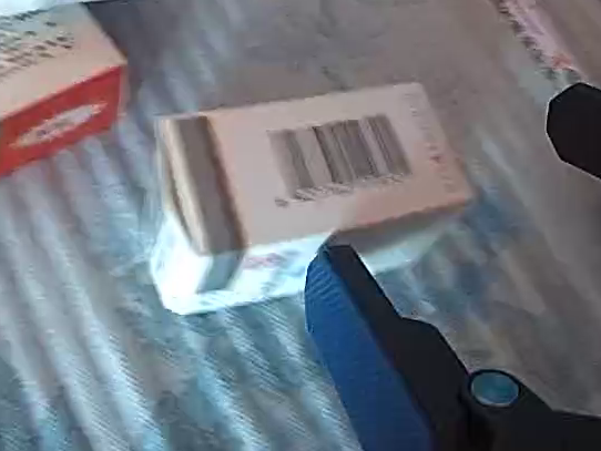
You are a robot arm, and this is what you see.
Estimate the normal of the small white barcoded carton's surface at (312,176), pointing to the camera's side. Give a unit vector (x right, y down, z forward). [0.33, -0.39, -0.86]
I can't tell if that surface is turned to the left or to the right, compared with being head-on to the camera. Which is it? to the right
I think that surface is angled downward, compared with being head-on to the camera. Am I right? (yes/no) no
